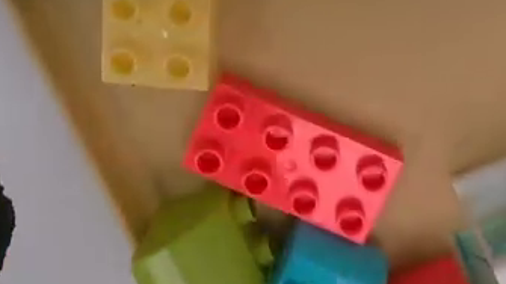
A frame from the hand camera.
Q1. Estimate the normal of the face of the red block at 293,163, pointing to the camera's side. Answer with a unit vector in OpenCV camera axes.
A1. [-0.11, 0.37, -0.92]

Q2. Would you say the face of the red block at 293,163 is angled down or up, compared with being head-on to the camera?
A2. down

